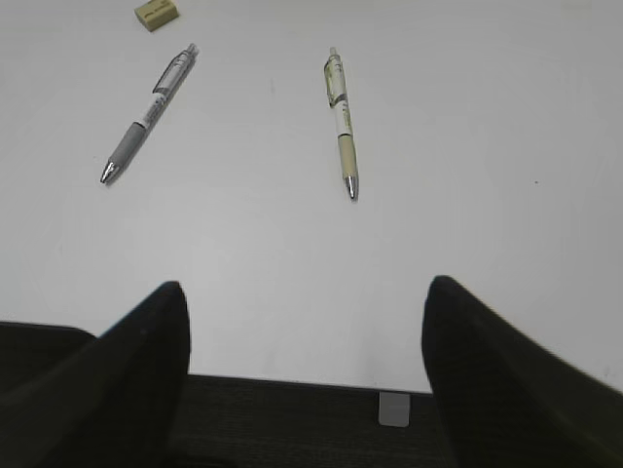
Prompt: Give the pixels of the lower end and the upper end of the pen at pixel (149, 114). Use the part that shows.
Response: (103, 183) and (194, 44)

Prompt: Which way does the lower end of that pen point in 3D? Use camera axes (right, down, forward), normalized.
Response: (-0.36, 0.86, -0.36)

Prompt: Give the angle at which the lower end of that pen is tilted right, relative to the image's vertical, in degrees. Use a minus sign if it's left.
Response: -33

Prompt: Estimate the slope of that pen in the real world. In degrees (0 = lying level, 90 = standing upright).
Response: 1°

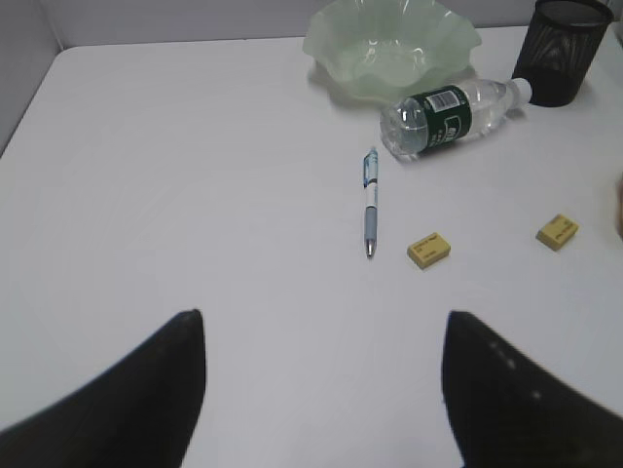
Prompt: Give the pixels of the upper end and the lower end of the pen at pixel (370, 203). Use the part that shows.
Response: (370, 147) and (371, 257)

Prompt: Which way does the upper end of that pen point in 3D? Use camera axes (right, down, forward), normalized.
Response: (0.08, -0.75, 0.66)

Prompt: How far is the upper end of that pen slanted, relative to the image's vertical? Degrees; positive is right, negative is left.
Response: -1

